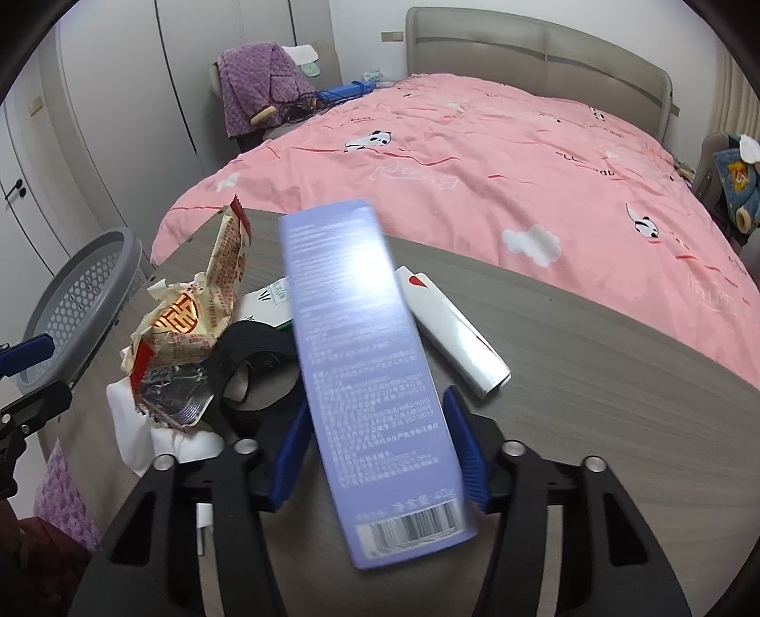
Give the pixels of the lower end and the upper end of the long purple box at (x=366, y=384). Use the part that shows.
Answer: (x=410, y=560) and (x=329, y=204)
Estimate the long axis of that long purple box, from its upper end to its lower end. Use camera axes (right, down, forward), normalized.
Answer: (0.22, 0.88, -0.42)
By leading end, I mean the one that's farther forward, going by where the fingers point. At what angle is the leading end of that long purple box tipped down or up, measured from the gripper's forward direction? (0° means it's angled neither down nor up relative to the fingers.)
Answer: 52 degrees up
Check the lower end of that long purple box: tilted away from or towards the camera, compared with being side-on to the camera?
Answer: towards
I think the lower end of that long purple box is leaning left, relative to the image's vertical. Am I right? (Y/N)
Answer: N
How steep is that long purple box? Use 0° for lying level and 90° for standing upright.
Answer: 15 degrees
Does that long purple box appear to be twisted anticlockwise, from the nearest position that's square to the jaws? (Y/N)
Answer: Y
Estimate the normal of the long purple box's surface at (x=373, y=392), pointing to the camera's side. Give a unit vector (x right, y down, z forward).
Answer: (0.05, -0.44, -0.90)
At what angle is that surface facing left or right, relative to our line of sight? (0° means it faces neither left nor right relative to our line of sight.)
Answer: 2 degrees right
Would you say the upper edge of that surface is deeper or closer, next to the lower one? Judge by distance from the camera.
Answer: deeper
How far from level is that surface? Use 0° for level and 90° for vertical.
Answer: 16 degrees
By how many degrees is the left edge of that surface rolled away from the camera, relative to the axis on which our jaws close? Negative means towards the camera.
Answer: -3
